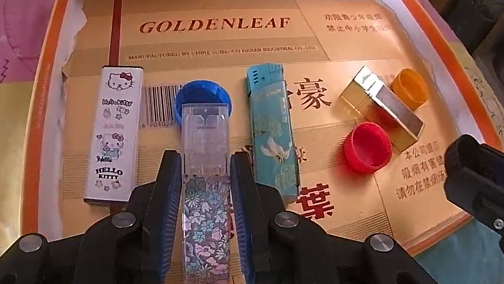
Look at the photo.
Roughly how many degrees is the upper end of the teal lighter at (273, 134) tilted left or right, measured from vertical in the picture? 7° left
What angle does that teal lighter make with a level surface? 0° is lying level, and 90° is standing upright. 2°
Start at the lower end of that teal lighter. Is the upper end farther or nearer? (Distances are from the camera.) Farther
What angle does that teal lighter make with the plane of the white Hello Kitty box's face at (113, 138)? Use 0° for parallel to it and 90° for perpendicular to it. 2°
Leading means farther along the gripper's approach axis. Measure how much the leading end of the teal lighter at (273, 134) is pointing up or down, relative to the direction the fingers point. 39° up
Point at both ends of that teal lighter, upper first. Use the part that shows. (263, 64) and (280, 204)
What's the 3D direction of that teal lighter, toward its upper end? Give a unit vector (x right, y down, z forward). [-0.08, -0.91, 0.40]
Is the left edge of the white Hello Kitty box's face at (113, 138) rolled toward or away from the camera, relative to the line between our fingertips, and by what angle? 6° toward
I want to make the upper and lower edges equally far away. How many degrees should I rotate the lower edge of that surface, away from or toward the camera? Turn it 23° away from the camera
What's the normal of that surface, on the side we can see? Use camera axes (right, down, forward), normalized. [0.25, -0.38, -0.89]
